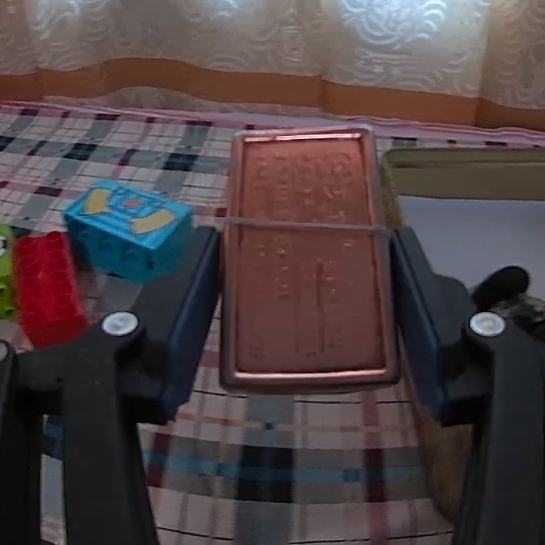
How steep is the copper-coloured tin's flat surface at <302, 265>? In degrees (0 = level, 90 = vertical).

21 deg.

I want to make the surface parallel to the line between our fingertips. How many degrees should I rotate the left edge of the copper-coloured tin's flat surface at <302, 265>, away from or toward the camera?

Turn it toward the camera by 1 deg.

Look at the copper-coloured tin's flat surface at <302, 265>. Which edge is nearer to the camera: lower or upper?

Lower.

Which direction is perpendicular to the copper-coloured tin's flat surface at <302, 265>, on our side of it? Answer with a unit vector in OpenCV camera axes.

x=-0.07, y=-0.37, z=-0.92

